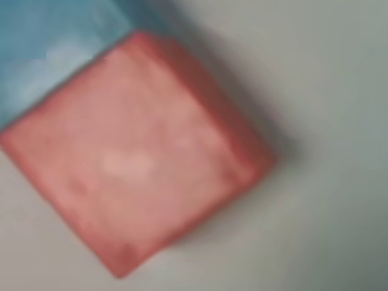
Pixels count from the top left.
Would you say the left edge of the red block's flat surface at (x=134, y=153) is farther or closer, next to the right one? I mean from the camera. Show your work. Normal (right, down, forward): (-0.14, 0.06, -0.99)
Result: Farther
